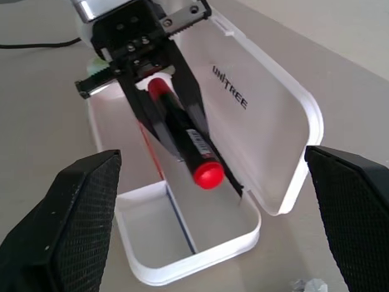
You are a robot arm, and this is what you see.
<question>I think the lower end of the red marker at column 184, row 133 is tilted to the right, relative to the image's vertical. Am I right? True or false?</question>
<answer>true</answer>
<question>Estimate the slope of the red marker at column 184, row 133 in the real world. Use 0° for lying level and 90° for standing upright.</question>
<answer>10°</answer>
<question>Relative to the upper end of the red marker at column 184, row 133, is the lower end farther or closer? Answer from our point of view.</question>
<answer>closer</answer>
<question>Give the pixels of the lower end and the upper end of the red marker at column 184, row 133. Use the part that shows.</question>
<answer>column 216, row 187 and column 153, row 79</answer>
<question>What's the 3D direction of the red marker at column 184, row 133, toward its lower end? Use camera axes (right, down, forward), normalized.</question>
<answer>[0.44, 0.74, -0.51]</answer>
